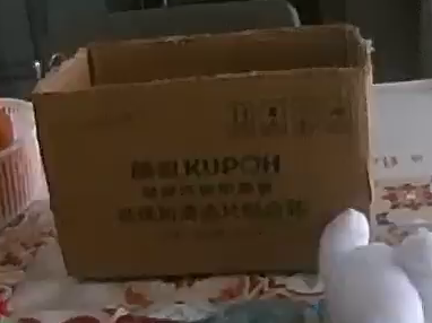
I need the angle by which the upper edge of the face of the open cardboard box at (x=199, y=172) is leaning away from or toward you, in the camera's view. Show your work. Normal (right, down, forward): x=-0.11, y=0.40, z=-0.91
Result: toward me by 24°
